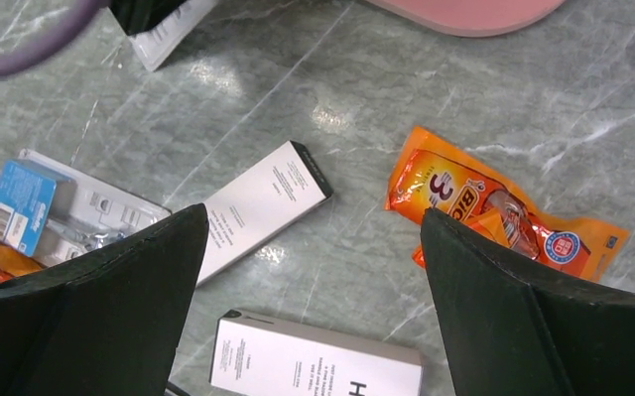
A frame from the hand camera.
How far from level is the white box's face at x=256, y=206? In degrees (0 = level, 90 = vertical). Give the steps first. Normal (right, down, forward): [-0.23, 0.01, -0.97]
Up: [-0.23, 0.01, -0.97]
Result: 0 degrees.
